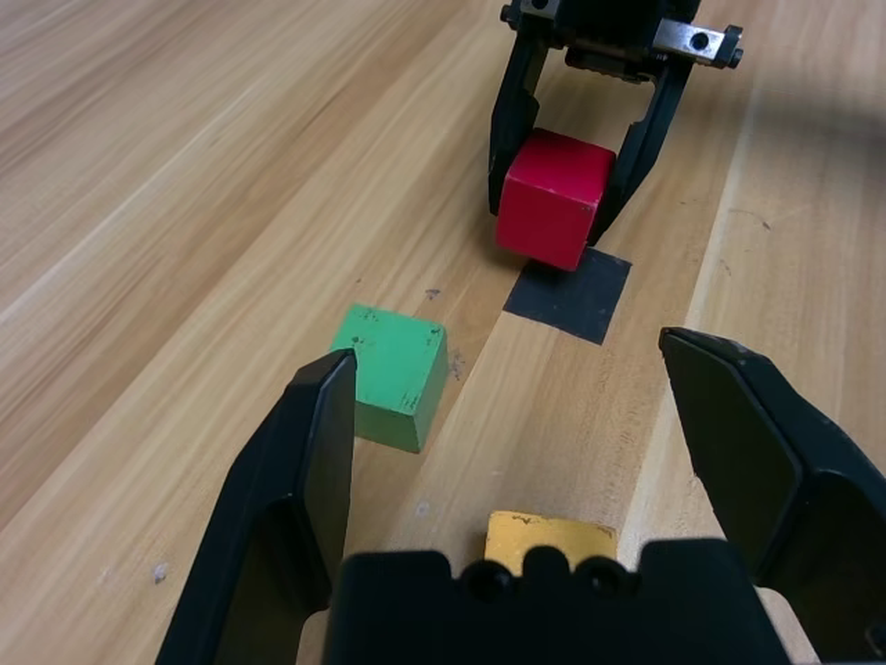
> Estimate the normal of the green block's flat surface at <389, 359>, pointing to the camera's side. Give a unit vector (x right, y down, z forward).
[-0.01, -0.52, -0.85]
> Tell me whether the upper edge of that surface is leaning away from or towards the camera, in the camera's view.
Away from the camera.
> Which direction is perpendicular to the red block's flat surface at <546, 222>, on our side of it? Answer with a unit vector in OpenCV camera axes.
[-0.42, 0.67, -0.61]
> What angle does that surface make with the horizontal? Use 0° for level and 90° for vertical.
81°.
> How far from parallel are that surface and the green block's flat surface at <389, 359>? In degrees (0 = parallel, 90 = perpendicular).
80°.
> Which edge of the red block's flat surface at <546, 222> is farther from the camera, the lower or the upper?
The lower edge.
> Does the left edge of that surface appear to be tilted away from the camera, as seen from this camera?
Yes.
